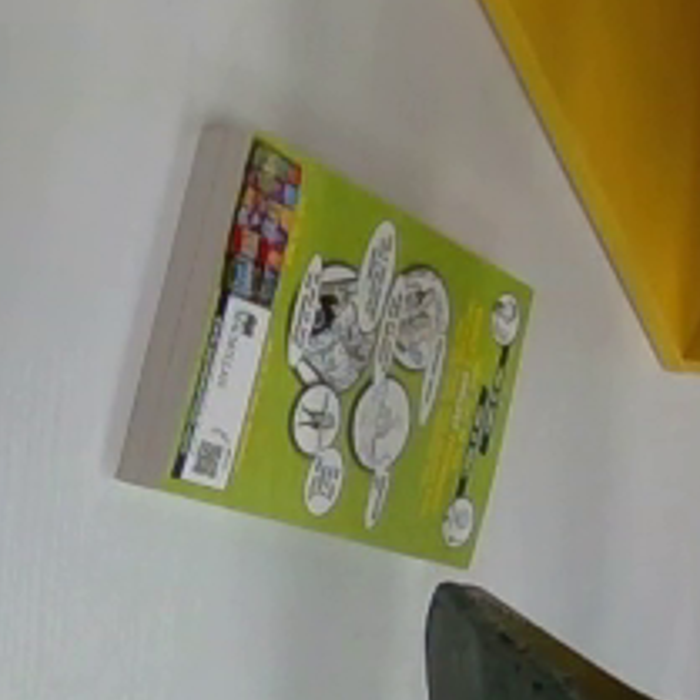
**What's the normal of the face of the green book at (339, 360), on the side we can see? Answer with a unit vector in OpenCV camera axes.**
(0.77, 0.09, -0.63)

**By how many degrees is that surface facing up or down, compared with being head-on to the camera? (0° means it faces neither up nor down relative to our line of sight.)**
down by 8°

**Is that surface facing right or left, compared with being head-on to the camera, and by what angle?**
right by 50°

